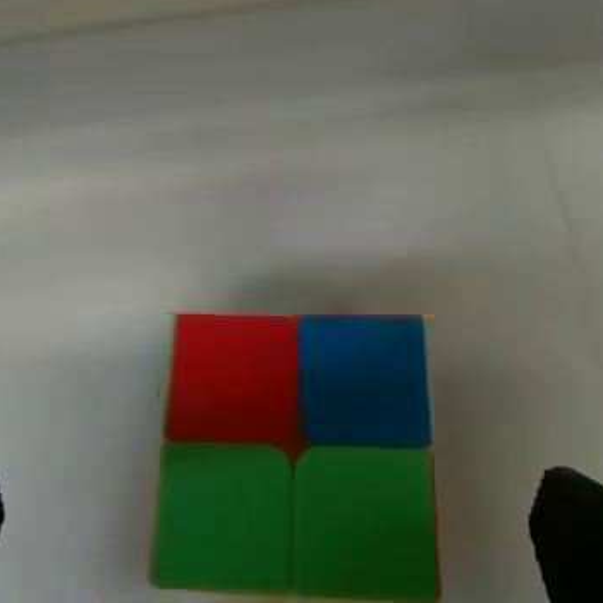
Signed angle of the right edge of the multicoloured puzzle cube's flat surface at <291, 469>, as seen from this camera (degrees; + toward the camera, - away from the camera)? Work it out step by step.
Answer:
Normal (right, down, forward): (0.02, -0.38, -0.92)
Result: 0
